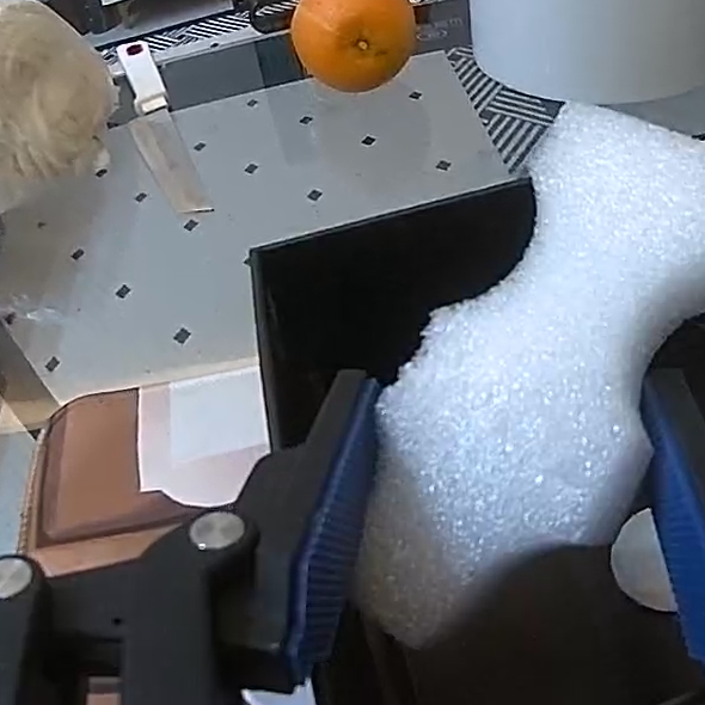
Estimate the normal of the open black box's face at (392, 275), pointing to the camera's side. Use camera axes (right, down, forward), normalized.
x=0.09, y=0.43, z=-0.90

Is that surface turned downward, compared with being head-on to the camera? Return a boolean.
true

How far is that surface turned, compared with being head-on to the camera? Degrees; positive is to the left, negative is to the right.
-9

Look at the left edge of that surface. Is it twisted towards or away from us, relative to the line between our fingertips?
towards us

